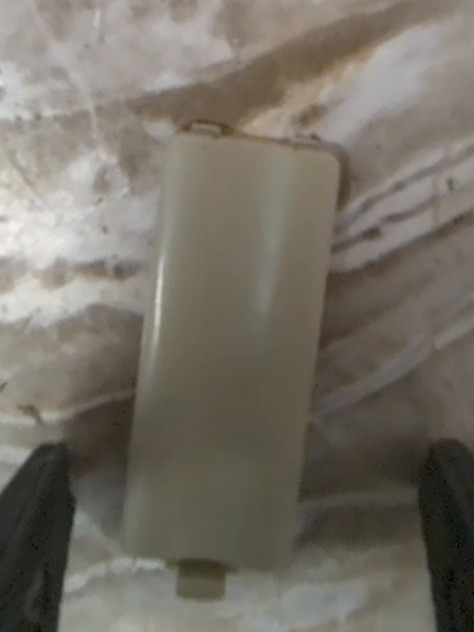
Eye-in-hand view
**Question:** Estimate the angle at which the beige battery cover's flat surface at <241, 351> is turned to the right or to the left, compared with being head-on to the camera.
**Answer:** to the left by 3°

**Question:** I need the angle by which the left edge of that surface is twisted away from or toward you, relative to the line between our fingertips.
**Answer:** away from me by 2°

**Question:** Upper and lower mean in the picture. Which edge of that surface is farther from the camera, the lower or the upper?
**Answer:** the lower edge

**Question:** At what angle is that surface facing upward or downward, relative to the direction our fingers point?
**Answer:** upward by 19°

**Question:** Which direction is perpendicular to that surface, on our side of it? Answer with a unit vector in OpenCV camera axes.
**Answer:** (-0.05, 0.41, -0.91)

